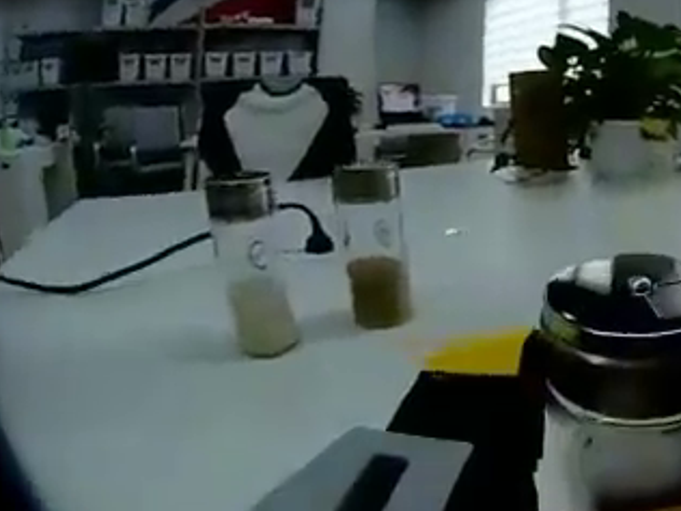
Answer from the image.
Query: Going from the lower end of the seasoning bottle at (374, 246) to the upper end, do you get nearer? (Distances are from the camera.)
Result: yes
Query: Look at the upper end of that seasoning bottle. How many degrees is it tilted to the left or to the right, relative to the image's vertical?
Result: 8° left
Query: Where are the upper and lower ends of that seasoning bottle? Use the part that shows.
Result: (366, 165) and (387, 325)
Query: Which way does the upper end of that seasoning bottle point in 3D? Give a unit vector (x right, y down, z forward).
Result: (-0.12, -0.95, -0.29)
